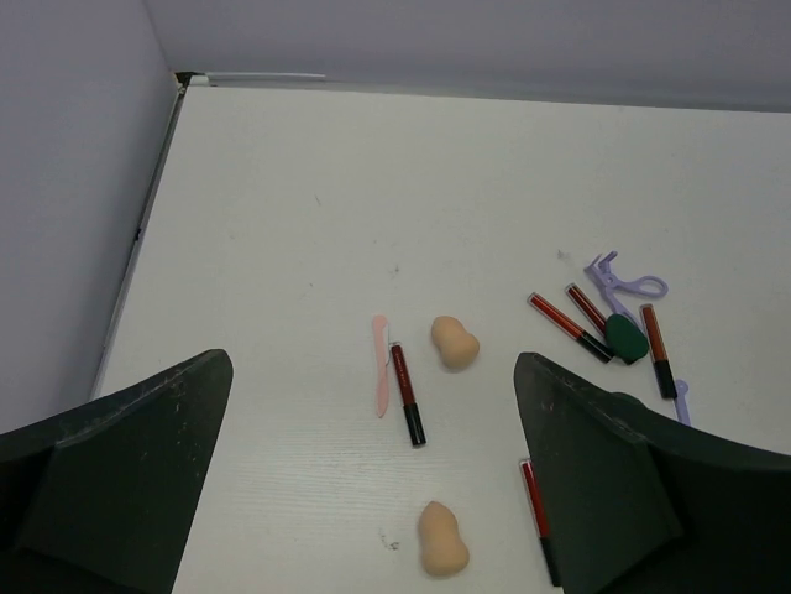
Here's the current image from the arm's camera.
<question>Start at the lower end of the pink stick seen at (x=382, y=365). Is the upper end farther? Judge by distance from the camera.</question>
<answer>Yep.</answer>
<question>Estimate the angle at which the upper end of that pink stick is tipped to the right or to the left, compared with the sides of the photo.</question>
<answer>2° left.</answer>
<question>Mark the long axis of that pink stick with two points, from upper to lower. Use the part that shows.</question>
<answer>(x=380, y=314) and (x=383, y=417)</answer>
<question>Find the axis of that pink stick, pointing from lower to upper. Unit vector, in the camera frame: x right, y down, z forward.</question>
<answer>(-0.05, -0.88, 0.47)</answer>
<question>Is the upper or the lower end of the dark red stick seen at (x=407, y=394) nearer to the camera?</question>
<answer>Lower.</answer>
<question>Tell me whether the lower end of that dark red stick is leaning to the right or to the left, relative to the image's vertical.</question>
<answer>Right.</answer>
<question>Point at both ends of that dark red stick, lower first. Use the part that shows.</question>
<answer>(x=420, y=446) and (x=394, y=344)</answer>
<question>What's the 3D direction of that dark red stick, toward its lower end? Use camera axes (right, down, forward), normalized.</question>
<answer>(0.22, 0.85, -0.48)</answer>
